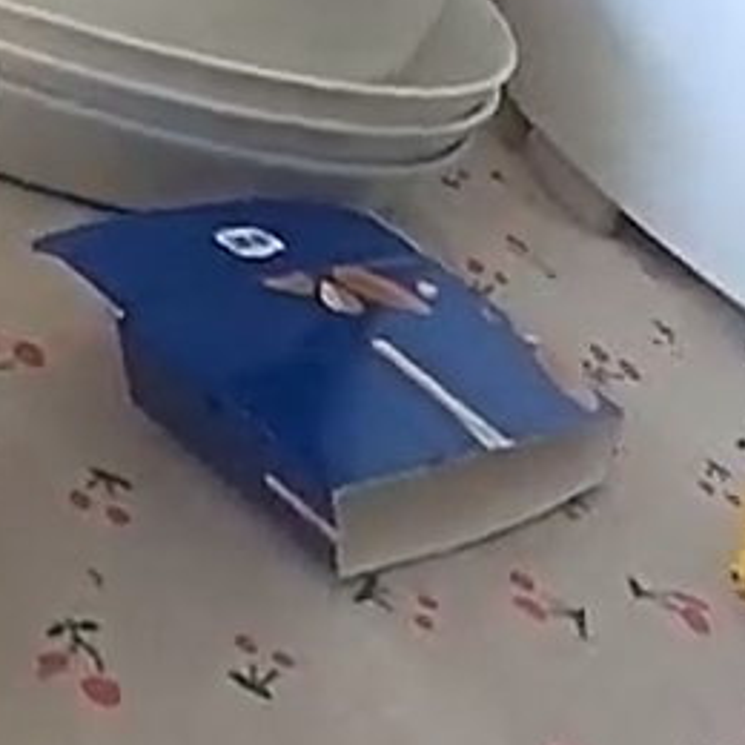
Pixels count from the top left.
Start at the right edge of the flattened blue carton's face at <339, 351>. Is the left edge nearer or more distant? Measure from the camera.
nearer
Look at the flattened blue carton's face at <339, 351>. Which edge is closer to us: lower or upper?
lower
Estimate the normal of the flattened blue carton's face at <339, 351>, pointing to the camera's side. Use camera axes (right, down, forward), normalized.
x=0.41, y=-0.80, z=-0.45
